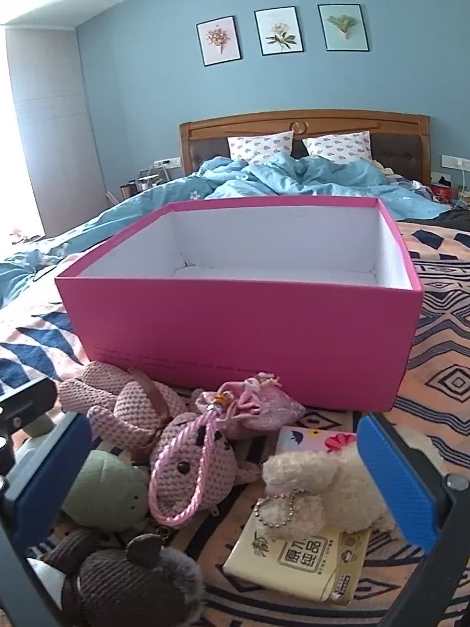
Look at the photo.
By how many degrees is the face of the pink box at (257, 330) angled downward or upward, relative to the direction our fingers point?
25 degrees downward
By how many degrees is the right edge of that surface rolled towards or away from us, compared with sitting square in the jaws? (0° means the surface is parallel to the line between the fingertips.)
19 degrees towards us
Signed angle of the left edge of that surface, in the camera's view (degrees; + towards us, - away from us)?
-17
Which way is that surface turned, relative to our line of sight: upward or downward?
downward
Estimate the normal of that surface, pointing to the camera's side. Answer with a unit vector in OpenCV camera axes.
[-0.29, 0.57, -0.77]
